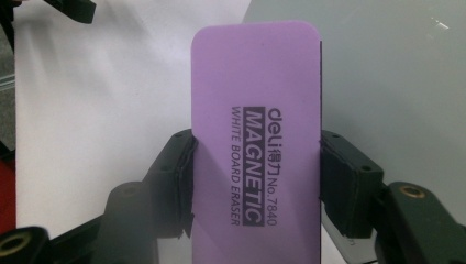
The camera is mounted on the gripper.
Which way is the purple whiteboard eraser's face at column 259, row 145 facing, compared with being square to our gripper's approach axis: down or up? Up.
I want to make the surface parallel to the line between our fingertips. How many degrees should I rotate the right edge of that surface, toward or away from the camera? Turn it 8° away from the camera.
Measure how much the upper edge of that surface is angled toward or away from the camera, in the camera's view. 4° toward.
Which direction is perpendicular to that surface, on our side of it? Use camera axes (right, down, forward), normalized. [-0.14, 0.02, -0.99]
